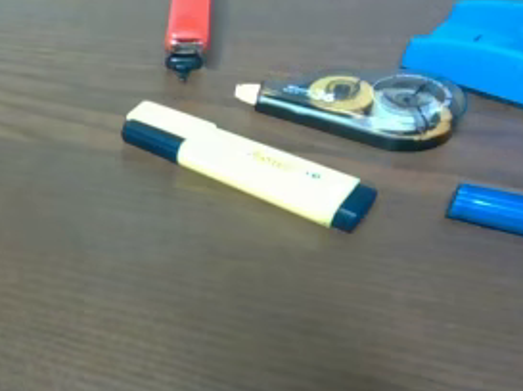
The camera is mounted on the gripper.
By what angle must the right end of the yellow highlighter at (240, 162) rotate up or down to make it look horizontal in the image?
Turn it 23° up
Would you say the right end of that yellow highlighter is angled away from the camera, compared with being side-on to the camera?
No
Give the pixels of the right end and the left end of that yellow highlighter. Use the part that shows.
(364, 215) and (127, 115)
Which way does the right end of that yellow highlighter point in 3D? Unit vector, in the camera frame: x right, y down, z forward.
[0.86, 0.44, -0.24]
